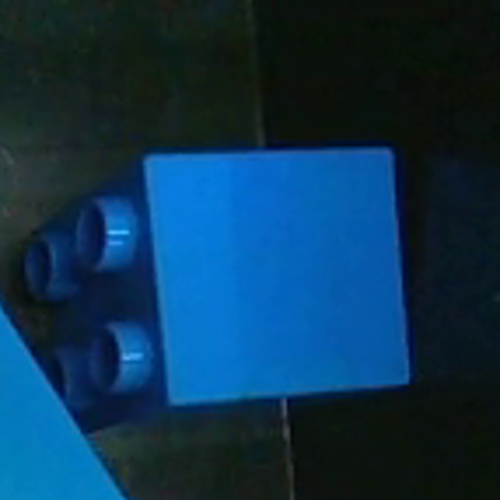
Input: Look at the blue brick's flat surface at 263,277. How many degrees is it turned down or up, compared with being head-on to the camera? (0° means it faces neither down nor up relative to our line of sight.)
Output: 16 degrees up
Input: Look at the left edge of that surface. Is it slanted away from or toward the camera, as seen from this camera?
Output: Toward the camera
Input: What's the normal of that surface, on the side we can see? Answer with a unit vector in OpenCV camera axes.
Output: [0.53, -0.25, -0.81]
